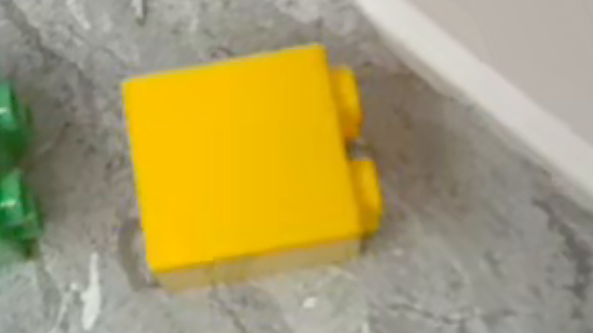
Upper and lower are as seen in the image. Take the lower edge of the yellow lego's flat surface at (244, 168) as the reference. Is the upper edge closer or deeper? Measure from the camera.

deeper

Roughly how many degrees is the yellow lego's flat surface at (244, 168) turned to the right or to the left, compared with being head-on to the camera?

4° to the left

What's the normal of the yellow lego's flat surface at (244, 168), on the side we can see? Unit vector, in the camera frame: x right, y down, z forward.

(-0.03, -0.17, -0.98)

